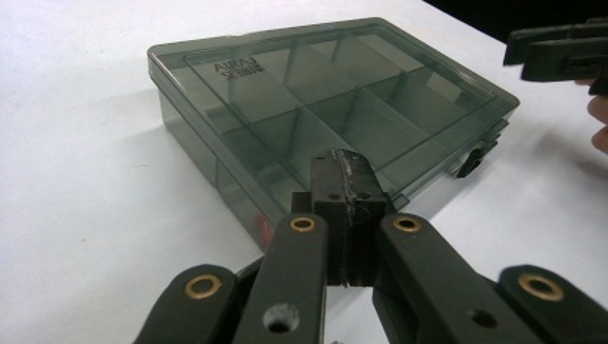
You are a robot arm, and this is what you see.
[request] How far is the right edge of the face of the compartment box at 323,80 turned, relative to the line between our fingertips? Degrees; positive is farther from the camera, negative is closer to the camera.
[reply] 13
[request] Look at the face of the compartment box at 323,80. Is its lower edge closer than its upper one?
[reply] yes
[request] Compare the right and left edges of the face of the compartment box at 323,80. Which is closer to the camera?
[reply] left
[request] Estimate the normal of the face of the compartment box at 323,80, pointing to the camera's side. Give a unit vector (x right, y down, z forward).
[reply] [0.22, -0.68, -0.70]
